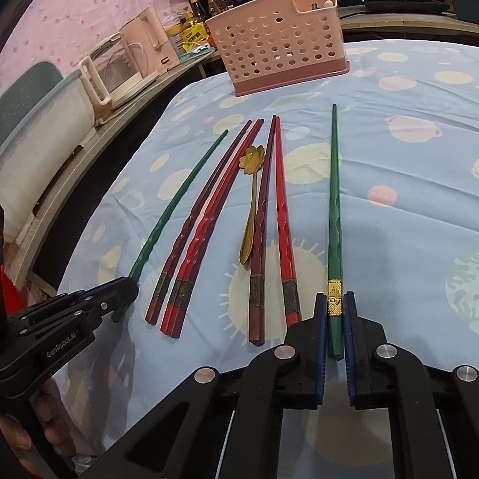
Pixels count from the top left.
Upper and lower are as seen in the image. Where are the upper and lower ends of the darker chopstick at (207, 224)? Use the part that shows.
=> (260, 118) and (169, 336)
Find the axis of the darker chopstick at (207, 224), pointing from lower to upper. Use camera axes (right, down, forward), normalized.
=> (0.27, -0.82, 0.50)
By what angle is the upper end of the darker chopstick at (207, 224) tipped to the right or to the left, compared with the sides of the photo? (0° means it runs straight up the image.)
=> 23 deg to the right
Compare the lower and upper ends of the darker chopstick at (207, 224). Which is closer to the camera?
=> the lower end
